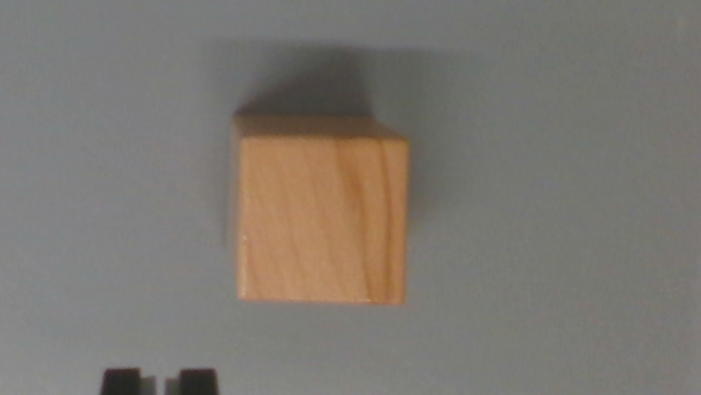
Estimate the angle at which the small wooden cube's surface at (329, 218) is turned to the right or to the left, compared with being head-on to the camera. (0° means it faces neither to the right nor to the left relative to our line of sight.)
to the right by 9°
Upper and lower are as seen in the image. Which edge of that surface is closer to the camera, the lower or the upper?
the upper edge
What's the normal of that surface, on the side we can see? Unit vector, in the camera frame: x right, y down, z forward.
[0.18, 0.22, -0.96]
